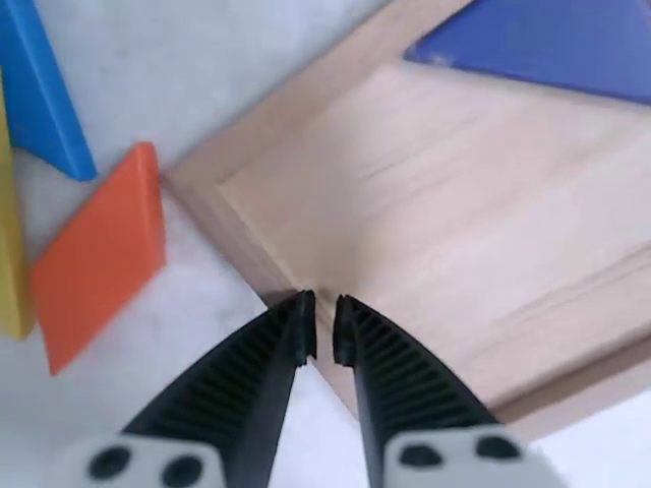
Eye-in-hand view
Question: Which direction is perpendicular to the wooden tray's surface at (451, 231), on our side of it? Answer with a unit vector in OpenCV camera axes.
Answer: x=-0.03, y=0.35, z=-0.94

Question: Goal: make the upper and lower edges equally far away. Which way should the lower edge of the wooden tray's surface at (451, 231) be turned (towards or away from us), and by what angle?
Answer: turn it towards us by 19 deg

